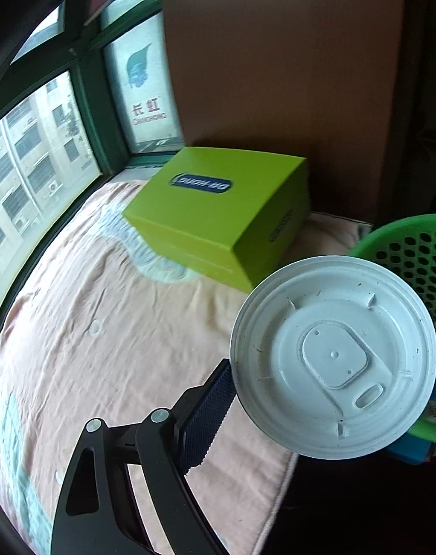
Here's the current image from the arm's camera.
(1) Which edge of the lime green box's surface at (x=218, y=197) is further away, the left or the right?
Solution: left
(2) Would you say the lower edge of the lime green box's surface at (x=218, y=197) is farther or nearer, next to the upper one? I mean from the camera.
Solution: nearer
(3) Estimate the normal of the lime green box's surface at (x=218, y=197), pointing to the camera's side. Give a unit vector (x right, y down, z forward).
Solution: x=-0.40, y=-0.51, z=-0.77
